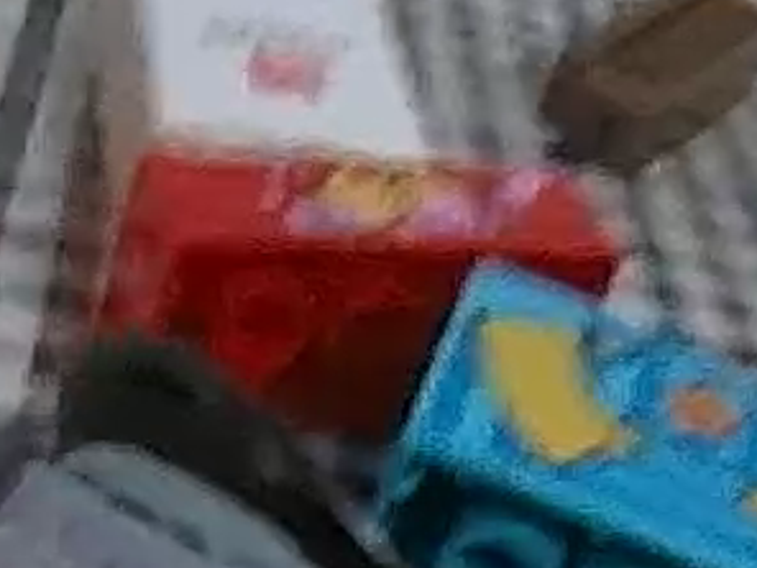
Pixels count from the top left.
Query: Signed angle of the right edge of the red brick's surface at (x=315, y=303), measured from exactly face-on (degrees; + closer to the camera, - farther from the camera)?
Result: -20
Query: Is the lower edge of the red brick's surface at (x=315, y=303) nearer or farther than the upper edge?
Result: Farther.
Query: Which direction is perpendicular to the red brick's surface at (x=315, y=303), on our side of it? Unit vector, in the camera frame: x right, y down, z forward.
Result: (0.34, 0.41, -0.84)
